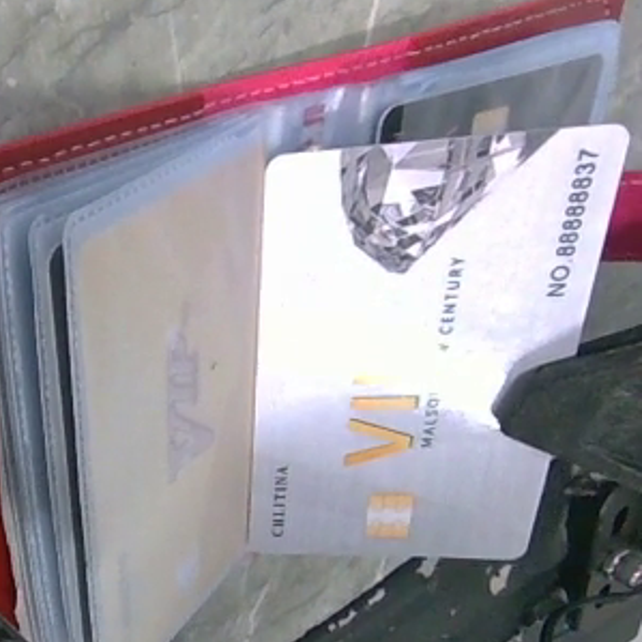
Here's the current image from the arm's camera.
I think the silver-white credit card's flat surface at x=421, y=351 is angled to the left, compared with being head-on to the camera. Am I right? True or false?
False

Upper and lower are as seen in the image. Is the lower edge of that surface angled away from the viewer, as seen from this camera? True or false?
True

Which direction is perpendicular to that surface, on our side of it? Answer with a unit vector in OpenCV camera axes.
x=0.17, y=0.36, z=-0.92

